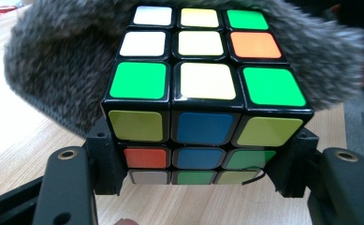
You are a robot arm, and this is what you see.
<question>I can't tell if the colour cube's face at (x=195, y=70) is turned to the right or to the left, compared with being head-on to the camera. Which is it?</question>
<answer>to the right</answer>
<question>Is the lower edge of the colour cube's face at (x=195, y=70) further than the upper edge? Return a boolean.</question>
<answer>false</answer>
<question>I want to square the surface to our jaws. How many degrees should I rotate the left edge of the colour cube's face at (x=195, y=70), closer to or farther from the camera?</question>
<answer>turn it farther from the camera by 2°</answer>
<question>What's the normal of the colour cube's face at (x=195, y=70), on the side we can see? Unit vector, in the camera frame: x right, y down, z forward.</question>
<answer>x=0.08, y=-0.54, z=-0.84</answer>
